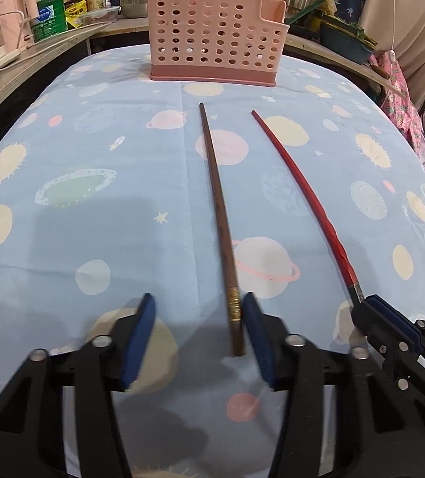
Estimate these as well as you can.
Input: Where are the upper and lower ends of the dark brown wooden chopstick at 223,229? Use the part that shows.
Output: 200,103 and 239,356
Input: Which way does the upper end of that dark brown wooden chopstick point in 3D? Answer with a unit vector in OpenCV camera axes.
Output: x=-0.11, y=-0.89, z=0.45
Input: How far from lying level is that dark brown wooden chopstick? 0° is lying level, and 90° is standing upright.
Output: 1 degree
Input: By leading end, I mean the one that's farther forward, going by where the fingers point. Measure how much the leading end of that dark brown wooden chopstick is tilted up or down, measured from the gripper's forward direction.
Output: up by 47 degrees
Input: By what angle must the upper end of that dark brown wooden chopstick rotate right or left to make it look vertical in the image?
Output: turn it right by 9 degrees
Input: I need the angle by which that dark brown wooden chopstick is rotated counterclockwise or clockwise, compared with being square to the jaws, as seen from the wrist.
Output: counterclockwise by 6 degrees
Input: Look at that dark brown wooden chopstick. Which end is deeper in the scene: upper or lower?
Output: the upper end
